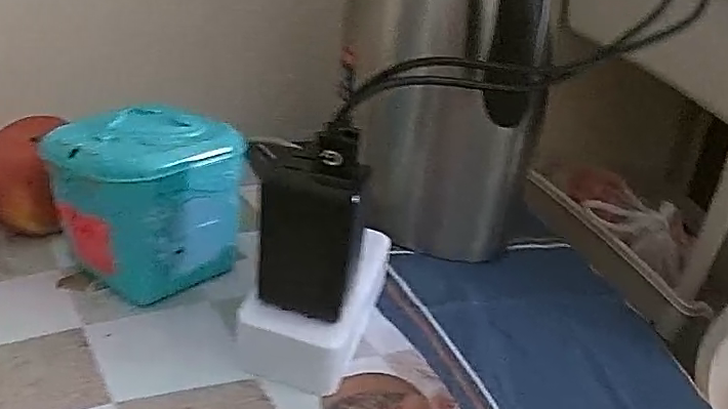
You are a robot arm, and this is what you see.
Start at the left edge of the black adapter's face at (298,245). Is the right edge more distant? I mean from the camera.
No.
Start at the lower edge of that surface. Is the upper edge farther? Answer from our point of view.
No.
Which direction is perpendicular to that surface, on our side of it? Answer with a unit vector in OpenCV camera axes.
[-0.16, 0.44, -0.88]
